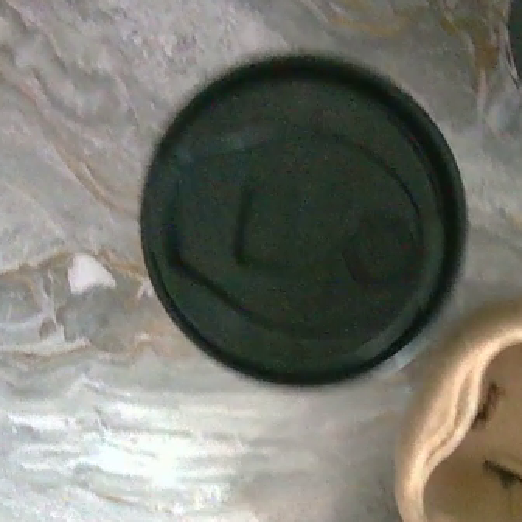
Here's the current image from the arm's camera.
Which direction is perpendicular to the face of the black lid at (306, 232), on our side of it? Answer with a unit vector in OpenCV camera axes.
(-0.18, 0.07, -0.98)

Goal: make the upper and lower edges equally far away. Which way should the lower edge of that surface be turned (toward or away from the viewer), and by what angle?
turn it 1° toward the viewer

